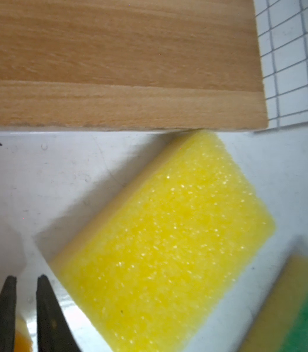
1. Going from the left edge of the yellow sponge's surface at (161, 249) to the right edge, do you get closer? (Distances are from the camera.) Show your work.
Normal (right, down, forward): (0.66, -0.04, -0.75)
Result: Nope
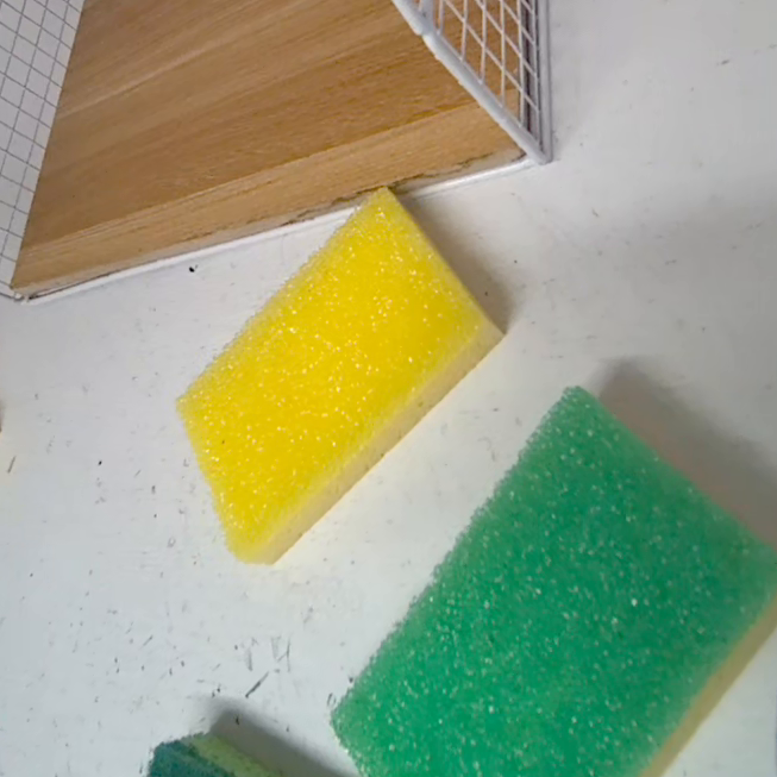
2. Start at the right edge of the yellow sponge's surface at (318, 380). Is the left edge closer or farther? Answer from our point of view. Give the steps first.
Normal (right, down, forward): (-0.52, -0.22, -0.82)
Result: Farther
